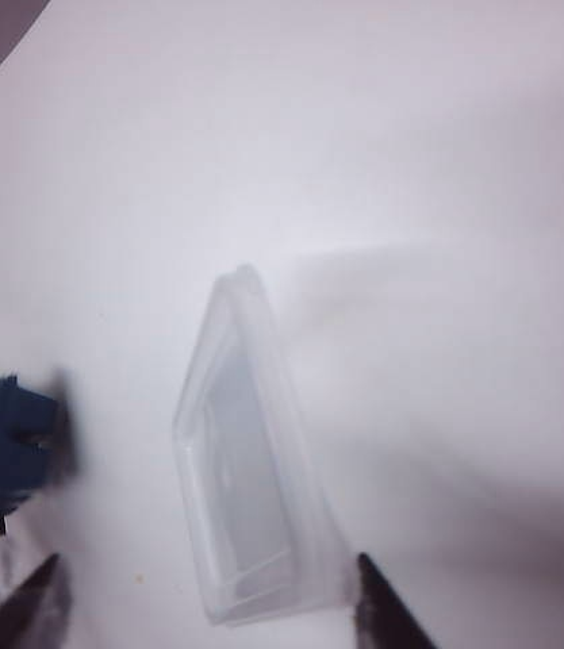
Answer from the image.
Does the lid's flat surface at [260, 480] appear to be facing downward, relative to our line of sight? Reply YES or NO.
YES
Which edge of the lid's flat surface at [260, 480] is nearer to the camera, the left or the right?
Right.
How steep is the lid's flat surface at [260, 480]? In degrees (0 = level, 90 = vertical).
1 degree.
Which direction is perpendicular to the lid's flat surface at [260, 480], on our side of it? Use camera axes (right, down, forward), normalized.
x=-0.82, y=0.09, z=-0.57
